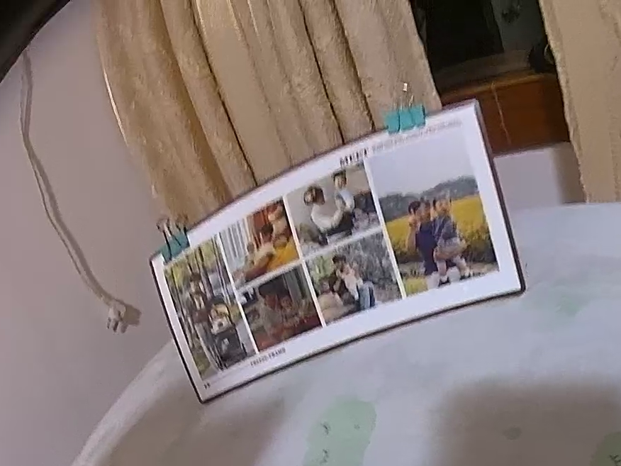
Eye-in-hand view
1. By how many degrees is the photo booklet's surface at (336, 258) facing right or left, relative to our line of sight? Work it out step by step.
Normal (right, down, forward): [-0.41, 0.00, -0.91]
Result: 21° left.
